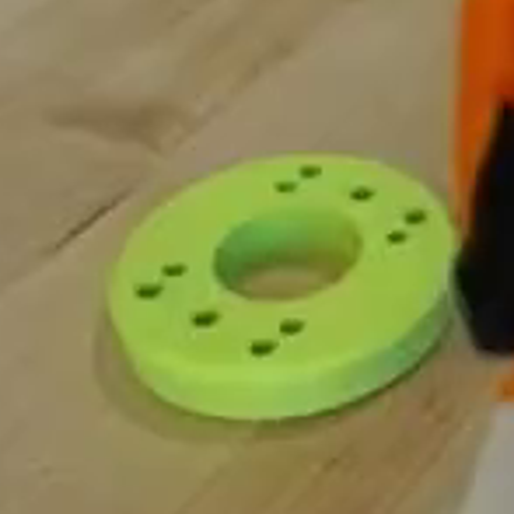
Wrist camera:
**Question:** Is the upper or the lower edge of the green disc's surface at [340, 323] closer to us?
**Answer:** Lower.

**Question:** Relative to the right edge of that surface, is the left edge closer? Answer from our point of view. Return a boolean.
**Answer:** False

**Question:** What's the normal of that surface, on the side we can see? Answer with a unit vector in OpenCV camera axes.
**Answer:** [-0.16, -0.72, -0.68]

